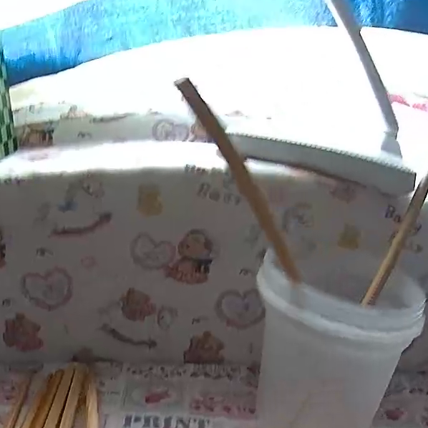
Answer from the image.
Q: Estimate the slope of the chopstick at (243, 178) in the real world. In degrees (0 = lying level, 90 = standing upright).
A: 53 degrees
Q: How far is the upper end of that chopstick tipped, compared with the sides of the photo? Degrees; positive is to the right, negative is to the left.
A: -30
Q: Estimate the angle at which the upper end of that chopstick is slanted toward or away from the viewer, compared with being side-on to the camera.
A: toward by 35 degrees
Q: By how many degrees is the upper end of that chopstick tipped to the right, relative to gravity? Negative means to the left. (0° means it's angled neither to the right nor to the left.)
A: -28
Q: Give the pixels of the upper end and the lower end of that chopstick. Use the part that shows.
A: (180, 79) and (296, 284)
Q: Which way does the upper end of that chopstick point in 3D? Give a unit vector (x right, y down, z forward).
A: (-0.43, -0.70, -0.57)
